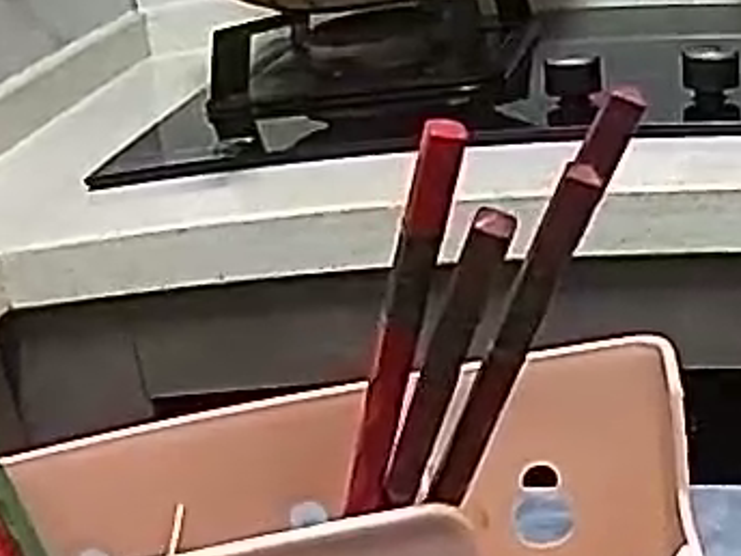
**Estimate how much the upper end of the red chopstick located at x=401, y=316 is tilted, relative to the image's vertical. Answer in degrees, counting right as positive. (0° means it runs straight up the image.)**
13

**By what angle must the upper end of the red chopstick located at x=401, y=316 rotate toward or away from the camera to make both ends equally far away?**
turn it away from the camera by 32 deg

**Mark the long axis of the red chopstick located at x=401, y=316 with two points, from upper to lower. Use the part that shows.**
x=449, y=119 and x=360, y=515

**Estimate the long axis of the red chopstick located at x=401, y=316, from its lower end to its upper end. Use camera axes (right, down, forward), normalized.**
(0.16, -0.85, -0.50)

